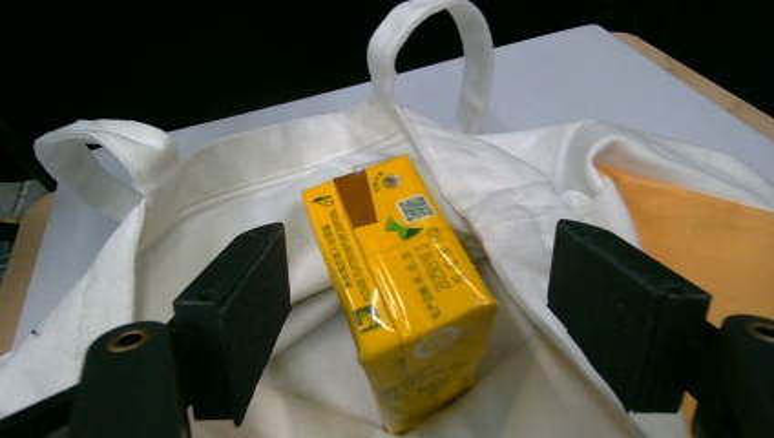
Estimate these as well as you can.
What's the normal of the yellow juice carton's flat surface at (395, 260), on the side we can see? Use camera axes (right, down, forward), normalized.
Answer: [-0.11, -0.58, -0.81]
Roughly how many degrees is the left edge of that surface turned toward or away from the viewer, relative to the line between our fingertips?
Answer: 7° away
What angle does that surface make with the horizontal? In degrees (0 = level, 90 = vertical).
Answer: 4°
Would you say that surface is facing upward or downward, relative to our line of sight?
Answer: Up
